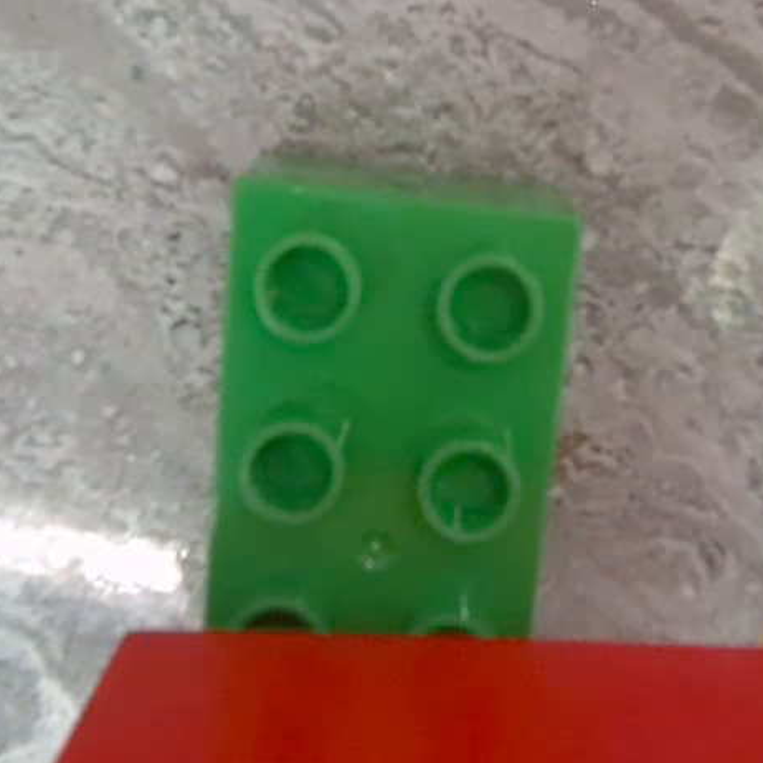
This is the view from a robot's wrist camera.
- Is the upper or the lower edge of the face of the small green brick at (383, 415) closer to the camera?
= the upper edge
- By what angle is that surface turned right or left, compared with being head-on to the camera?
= 2° left
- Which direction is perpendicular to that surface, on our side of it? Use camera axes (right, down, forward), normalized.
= (-0.04, 0.28, -0.96)
